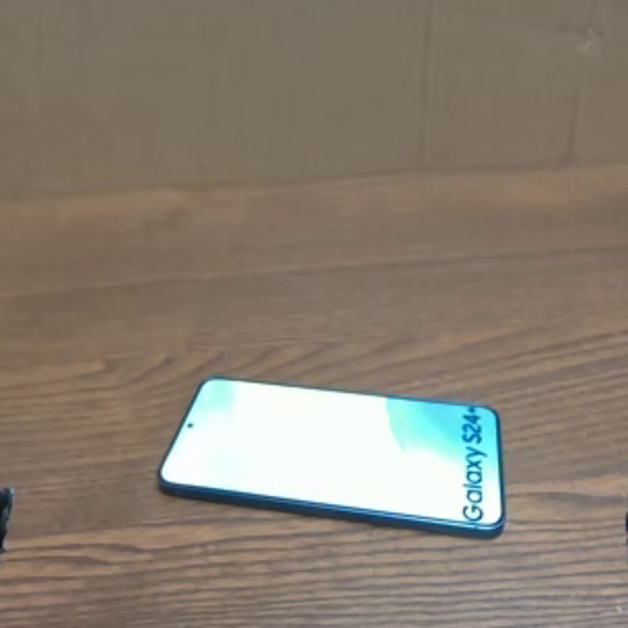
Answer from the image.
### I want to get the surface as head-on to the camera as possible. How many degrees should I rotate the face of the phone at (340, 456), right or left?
Turn it right by 1 degree.

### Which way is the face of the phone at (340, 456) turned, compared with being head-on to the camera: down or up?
Up.

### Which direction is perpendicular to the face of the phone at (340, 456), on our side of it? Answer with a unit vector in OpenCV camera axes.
(-0.04, -0.79, -0.61)

